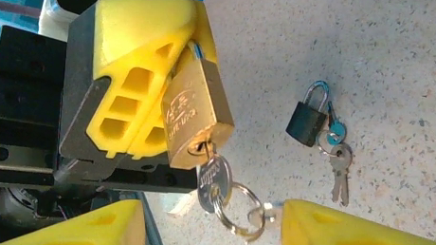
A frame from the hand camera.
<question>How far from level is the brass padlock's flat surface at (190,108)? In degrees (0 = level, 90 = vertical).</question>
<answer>16 degrees.</answer>
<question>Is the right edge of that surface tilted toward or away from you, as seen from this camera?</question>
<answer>Toward me.</answer>
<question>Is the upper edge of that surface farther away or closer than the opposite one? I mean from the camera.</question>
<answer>Farther away.</answer>
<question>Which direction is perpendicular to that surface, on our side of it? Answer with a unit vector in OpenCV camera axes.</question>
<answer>x=-0.73, y=-0.25, z=-0.64</answer>
